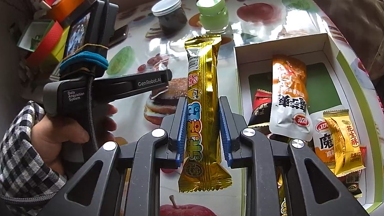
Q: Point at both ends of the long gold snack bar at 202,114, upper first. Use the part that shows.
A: 202,34 and 202,193
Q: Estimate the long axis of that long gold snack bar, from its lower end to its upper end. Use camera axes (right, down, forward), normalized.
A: x=0.03, y=-0.94, z=0.35
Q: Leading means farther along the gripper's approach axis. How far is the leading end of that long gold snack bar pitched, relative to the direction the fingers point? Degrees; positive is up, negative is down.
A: 37
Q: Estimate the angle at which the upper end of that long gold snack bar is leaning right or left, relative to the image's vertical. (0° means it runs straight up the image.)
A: 0°
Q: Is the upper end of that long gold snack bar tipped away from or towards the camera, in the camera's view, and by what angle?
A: 24° away
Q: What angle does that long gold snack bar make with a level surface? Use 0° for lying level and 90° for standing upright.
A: 7°
